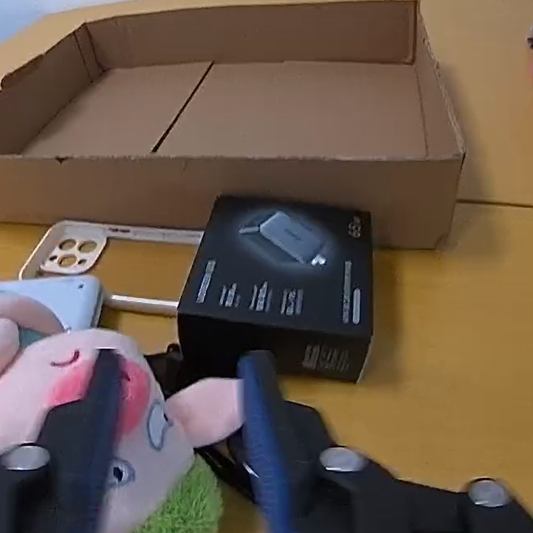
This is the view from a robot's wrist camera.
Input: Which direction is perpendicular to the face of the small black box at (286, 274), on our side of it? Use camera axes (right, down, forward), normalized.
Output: [0.03, -0.70, -0.71]
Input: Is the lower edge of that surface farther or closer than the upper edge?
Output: closer
